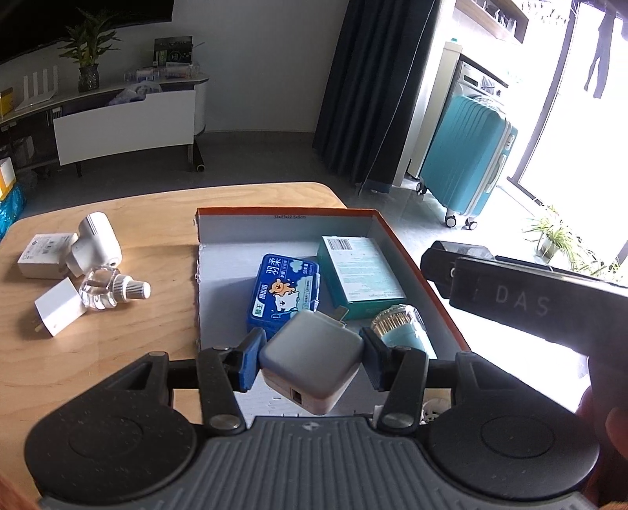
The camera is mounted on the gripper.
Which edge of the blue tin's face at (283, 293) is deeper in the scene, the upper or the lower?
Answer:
upper
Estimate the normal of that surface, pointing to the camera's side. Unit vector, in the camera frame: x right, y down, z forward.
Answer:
[0.18, -0.74, -0.65]
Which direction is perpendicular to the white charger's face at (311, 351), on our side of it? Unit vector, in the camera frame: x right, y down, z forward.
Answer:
[-0.01, -0.80, -0.60]
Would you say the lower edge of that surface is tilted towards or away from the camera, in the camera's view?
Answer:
towards
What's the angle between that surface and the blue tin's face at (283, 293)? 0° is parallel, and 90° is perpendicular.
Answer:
12°
